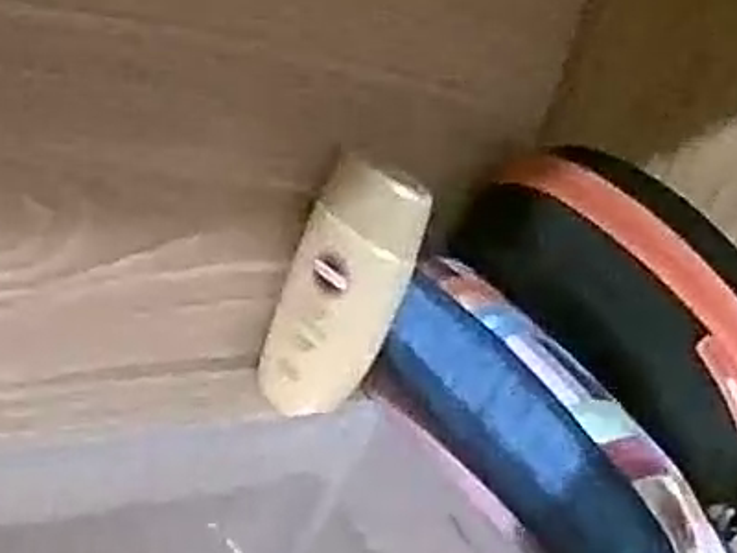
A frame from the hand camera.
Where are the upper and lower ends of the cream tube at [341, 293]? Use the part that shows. [387, 167] and [291, 418]
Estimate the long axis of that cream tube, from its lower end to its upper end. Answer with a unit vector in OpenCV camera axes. (0.38, -0.87, -0.30)
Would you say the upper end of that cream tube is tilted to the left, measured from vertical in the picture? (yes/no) no
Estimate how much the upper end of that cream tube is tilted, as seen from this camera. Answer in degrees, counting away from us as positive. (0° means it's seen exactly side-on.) -19
